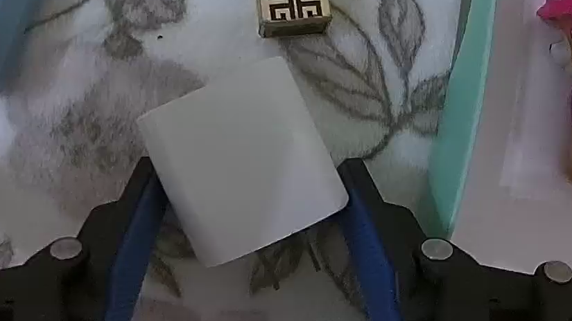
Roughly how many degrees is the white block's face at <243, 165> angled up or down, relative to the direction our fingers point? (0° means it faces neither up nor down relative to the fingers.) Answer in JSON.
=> {"direction": "up", "degrees": 26}
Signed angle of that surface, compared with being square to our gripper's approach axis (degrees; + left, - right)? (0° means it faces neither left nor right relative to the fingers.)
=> 4
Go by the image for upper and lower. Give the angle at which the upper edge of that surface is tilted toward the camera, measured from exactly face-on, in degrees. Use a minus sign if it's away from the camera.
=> 3
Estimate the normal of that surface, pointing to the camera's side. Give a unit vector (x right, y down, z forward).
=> (0.03, 0.05, -1.00)
